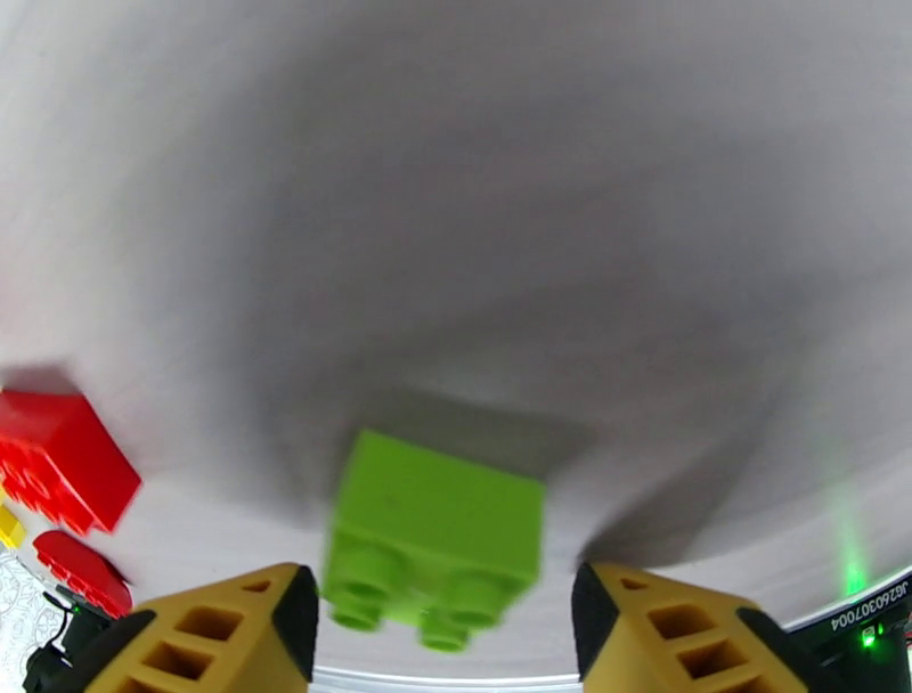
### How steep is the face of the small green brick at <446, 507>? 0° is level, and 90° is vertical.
85 degrees

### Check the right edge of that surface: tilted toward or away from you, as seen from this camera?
away from me

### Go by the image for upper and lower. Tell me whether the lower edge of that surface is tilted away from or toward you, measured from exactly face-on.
toward me

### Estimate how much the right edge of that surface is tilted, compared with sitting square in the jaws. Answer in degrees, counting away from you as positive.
14

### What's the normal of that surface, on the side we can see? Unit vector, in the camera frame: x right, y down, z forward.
[0.23, -0.72, -0.66]

